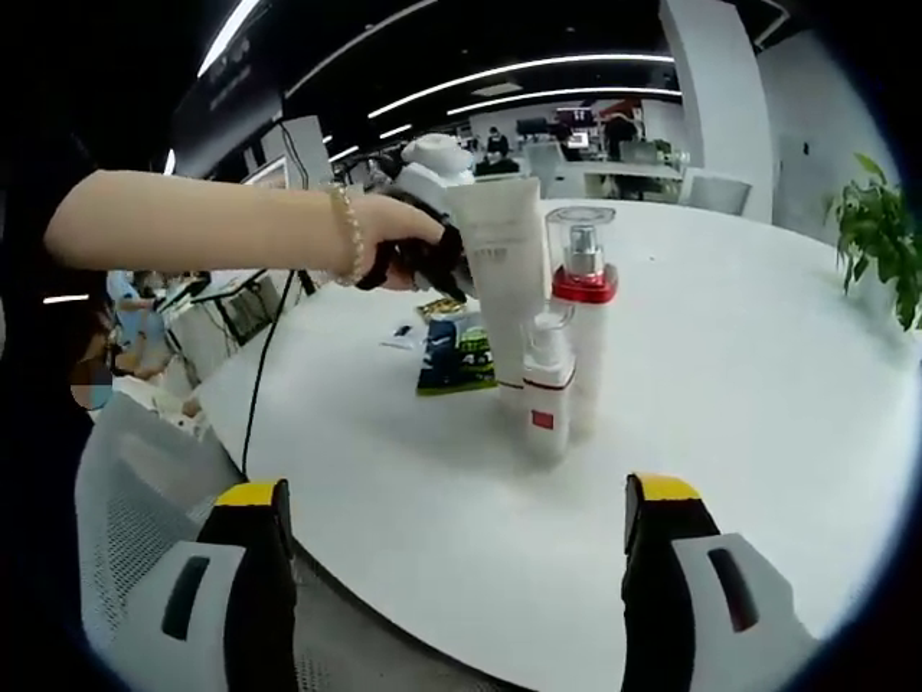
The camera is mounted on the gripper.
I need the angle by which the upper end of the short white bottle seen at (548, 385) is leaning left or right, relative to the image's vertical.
1° right.
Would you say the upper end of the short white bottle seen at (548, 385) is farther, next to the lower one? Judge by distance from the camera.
No.
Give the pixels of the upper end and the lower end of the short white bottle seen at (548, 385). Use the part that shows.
(547, 312) and (545, 459)
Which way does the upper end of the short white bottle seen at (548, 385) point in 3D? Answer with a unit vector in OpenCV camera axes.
[-0.16, -0.85, -0.50]
